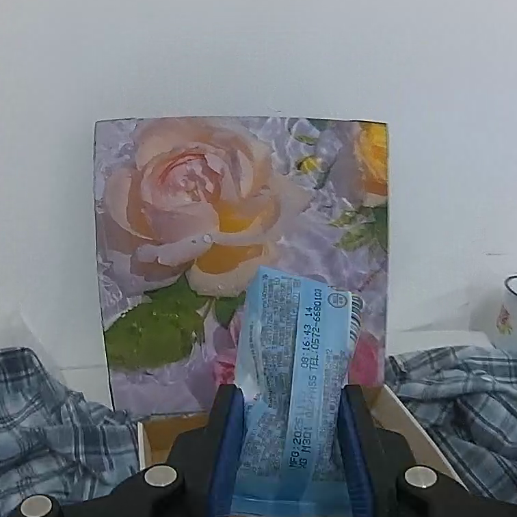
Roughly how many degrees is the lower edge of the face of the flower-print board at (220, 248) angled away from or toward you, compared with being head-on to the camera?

3 degrees away

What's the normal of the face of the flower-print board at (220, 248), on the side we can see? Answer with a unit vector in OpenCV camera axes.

[0.15, 0.08, -0.99]

